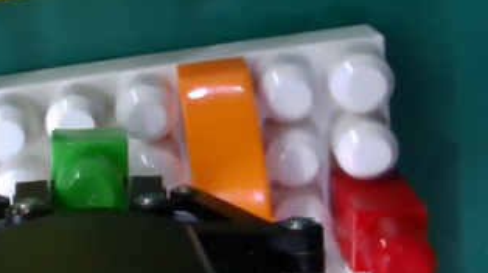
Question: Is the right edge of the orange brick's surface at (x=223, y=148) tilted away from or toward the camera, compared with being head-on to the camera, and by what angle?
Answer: 5° away from the camera

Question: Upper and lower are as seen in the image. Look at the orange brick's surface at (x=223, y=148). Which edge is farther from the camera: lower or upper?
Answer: The lower edge

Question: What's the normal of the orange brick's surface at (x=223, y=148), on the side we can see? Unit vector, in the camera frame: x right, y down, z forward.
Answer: x=0.12, y=0.29, z=-0.95

